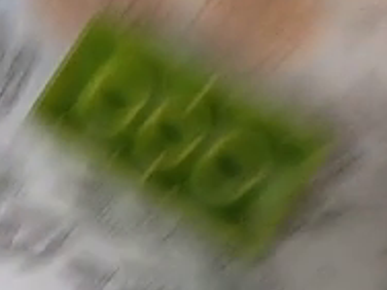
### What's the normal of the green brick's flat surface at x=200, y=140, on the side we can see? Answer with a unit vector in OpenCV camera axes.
[-0.13, -0.26, -0.96]

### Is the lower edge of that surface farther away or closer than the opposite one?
closer

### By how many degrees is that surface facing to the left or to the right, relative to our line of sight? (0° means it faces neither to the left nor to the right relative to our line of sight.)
left by 7 deg

